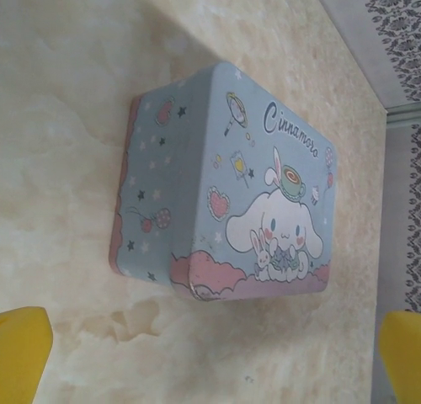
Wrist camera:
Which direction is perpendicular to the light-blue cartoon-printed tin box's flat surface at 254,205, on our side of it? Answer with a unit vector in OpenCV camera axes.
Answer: [0.75, 0.00, -0.66]
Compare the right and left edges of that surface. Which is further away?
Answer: The right edge.
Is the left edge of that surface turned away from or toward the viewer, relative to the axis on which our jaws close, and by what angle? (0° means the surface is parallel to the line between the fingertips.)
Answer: Toward the viewer by 49 degrees.
